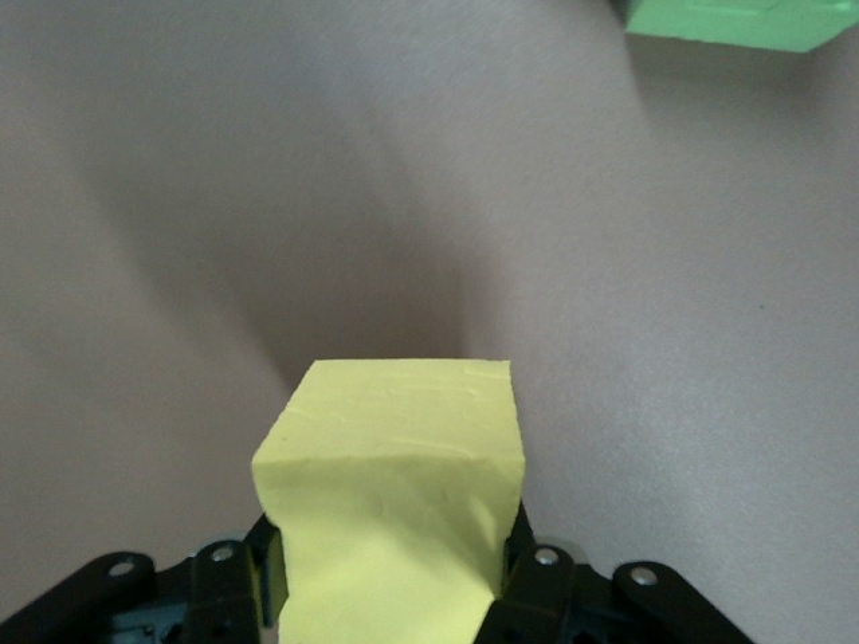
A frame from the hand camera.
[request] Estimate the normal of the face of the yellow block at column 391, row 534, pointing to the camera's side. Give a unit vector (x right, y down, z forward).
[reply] x=-0.07, y=0.29, z=-0.95
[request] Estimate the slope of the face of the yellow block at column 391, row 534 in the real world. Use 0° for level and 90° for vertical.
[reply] 5°
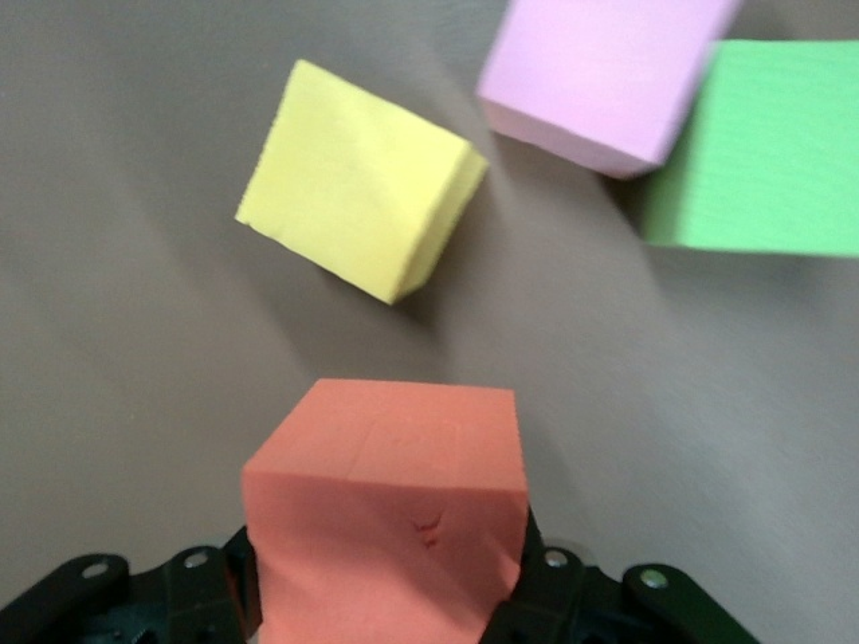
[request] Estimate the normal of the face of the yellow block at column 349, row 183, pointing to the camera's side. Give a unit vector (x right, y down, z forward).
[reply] x=-0.19, y=0.18, z=-0.96
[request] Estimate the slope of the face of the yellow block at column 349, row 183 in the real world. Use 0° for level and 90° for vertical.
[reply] 1°
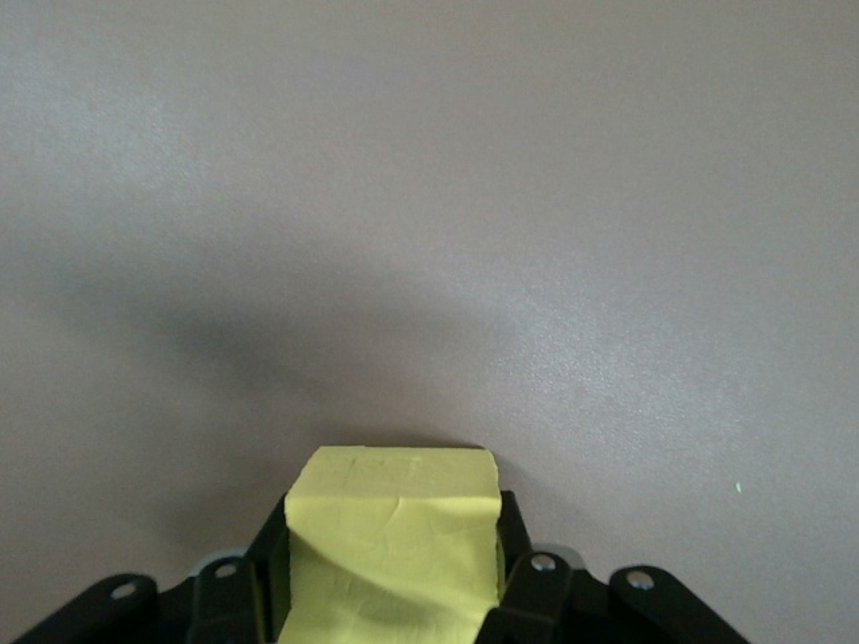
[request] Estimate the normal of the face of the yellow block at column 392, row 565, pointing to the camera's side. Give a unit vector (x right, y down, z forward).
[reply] x=0.00, y=-0.05, z=-1.00
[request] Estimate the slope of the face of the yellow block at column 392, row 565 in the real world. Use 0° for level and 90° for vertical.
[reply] 2°
